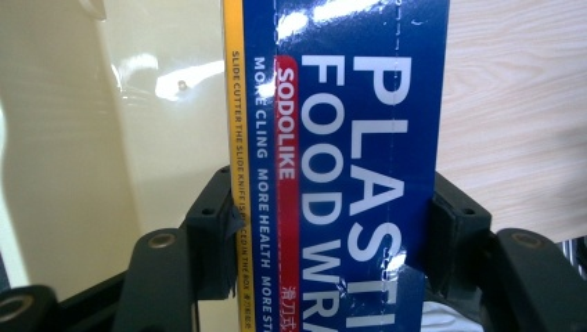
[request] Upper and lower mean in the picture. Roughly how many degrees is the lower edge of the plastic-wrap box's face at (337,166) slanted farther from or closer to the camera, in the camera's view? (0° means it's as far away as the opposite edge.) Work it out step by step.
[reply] Normal (right, down, forward): [0.07, 0.18, -0.98]
Result: farther by 11 degrees
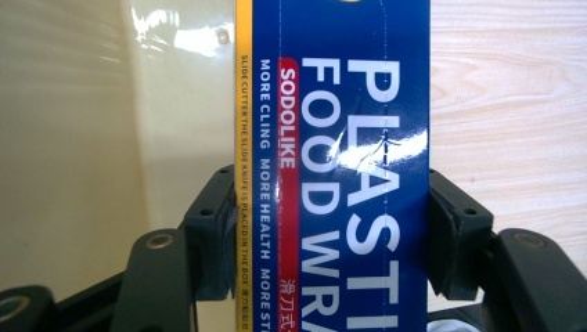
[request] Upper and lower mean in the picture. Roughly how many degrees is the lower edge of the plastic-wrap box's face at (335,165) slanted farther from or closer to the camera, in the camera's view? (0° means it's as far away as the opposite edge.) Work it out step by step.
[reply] Normal (right, down, forward): [0.07, 0.04, -1.00]
Result: farther by 2 degrees
